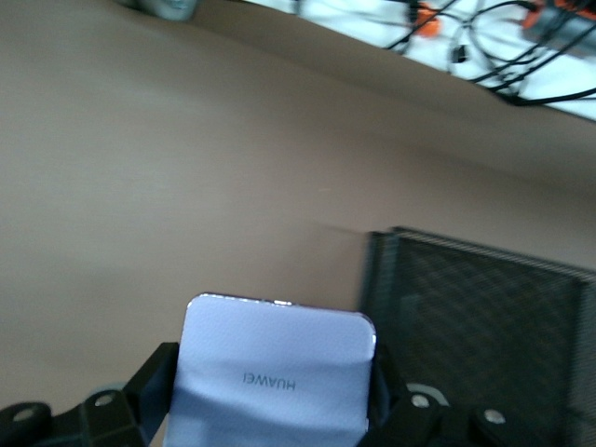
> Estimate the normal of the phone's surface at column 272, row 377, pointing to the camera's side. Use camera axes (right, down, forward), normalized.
(-0.04, -0.18, -0.98)
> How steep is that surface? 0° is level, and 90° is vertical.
10°
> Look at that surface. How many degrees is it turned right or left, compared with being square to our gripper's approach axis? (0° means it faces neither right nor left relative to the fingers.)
2° left
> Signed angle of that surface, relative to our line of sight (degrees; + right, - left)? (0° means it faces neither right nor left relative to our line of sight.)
-6
